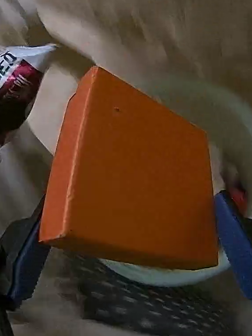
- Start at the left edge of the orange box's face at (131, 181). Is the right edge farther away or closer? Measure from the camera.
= Farther away
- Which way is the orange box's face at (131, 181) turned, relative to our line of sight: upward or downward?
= Upward
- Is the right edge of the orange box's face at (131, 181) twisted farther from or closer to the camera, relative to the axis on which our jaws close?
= Farther from the camera
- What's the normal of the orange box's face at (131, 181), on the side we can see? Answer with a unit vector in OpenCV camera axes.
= (0.60, -0.25, -0.76)
